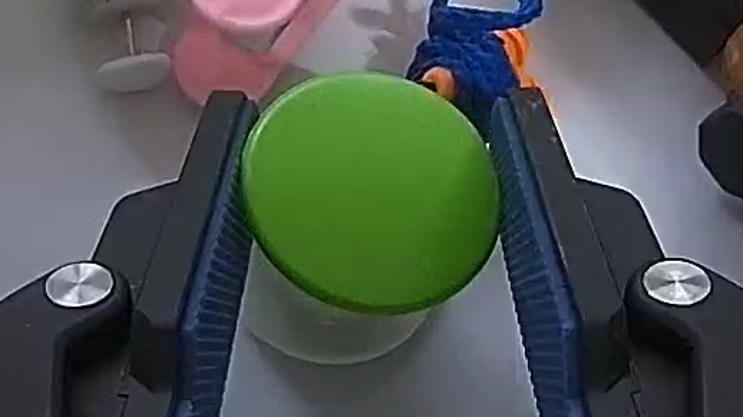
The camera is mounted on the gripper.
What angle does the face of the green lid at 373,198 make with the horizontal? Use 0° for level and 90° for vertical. 3°
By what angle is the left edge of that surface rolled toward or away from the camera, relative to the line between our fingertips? 10° toward
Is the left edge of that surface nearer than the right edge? Yes
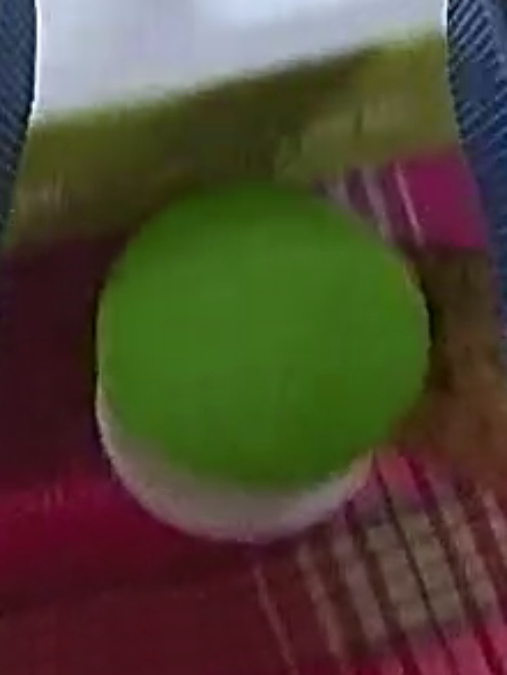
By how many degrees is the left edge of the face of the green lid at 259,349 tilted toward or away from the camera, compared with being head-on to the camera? 6° toward
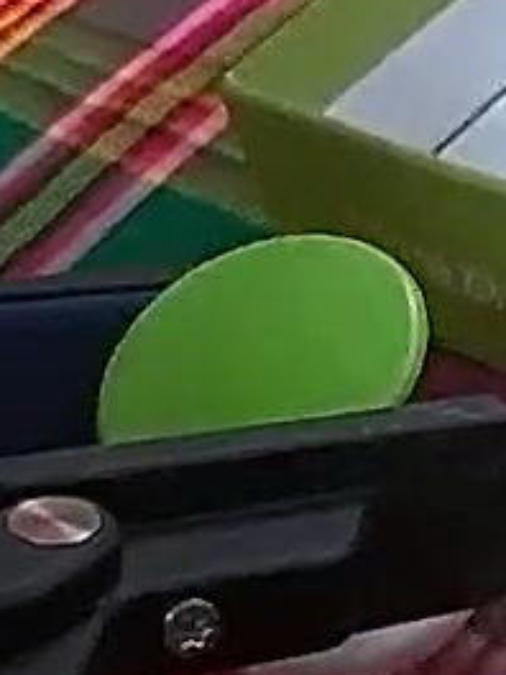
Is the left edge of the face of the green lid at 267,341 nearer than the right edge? No
